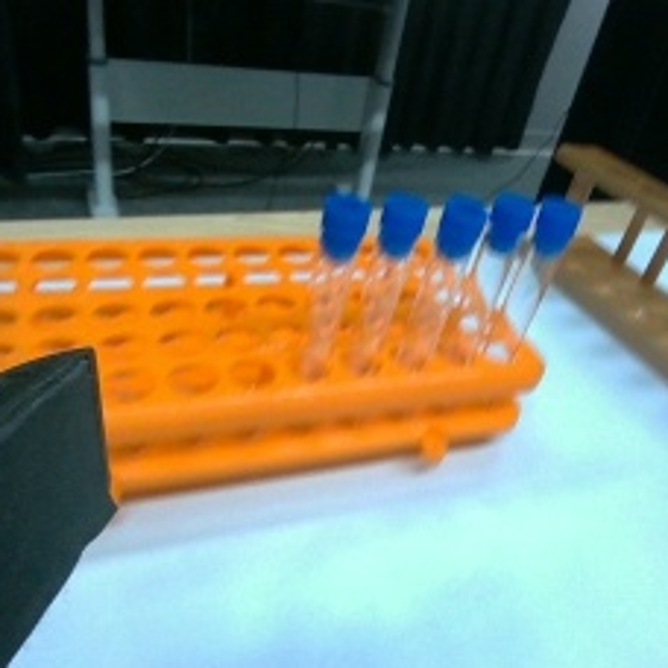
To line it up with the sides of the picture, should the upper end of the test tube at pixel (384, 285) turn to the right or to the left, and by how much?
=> Turn it 15° left
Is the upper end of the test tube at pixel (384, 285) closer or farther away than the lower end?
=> Closer
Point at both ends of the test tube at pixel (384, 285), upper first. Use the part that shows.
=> (409, 194) and (361, 373)
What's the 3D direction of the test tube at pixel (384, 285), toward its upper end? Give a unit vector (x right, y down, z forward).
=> (0.18, -0.79, -0.58)
